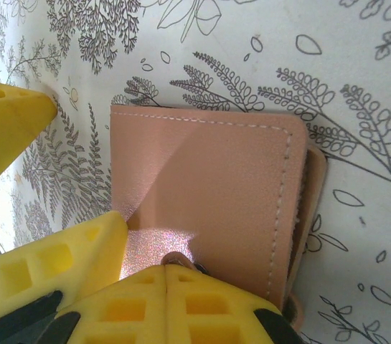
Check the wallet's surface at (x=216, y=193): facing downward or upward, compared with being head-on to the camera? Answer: Down.
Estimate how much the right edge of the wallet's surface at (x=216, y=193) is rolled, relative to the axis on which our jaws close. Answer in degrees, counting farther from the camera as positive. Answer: -44
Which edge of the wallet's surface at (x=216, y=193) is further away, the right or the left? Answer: The left edge.
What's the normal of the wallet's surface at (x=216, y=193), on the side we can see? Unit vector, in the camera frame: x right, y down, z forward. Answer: x=-0.61, y=0.17, z=-0.77
